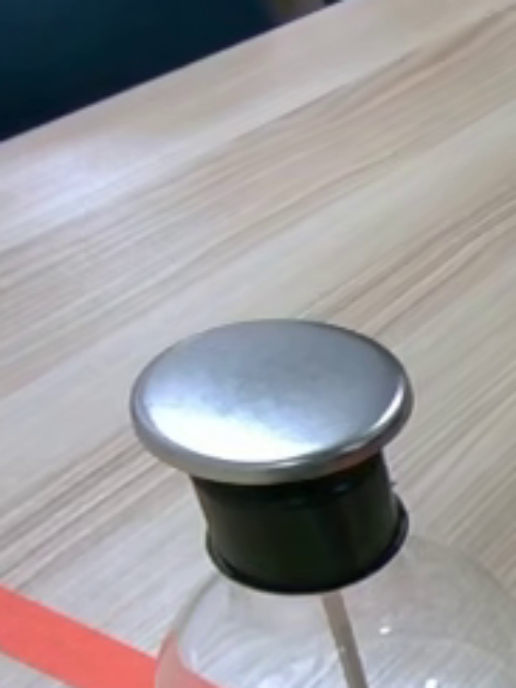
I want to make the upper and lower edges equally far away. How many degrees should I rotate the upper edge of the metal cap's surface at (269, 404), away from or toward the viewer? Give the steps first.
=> Normal (right, down, forward): (-0.16, -0.80, -0.58)
Result: turn it toward the viewer by 51°
